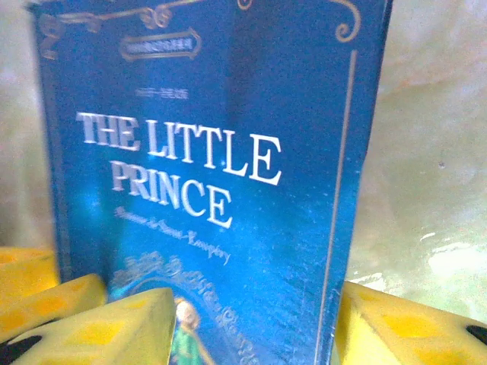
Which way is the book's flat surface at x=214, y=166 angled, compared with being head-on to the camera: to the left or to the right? To the left
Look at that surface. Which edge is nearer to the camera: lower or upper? The upper edge
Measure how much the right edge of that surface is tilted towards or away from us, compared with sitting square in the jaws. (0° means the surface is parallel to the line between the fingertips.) Towards us by 29 degrees
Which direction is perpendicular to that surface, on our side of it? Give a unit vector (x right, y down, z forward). [-0.50, 0.16, -0.85]
